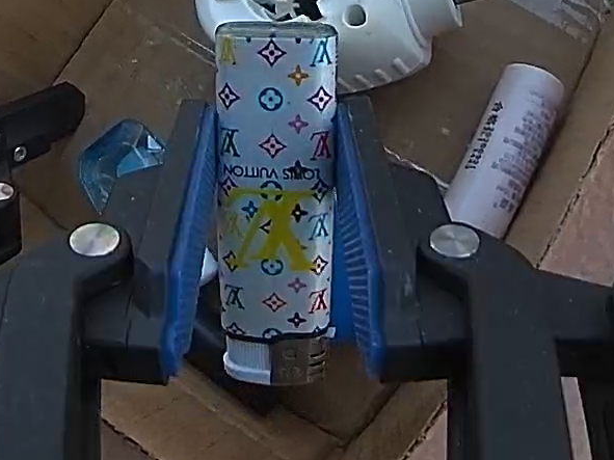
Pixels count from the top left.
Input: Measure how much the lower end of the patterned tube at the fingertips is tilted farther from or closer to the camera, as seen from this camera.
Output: farther from the camera by 9°
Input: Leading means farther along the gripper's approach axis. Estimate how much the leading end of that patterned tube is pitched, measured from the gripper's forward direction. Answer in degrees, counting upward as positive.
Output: 61
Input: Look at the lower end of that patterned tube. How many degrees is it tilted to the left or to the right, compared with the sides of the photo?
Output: to the left by 2°
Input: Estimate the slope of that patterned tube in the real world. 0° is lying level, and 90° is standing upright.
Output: 12°
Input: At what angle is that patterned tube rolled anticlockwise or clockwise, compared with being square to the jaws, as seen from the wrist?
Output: clockwise by 2°
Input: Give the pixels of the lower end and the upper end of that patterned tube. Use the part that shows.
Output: (271, 387) and (282, 16)
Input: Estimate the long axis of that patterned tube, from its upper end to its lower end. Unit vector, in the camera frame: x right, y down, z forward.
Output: (-0.03, 0.98, 0.19)
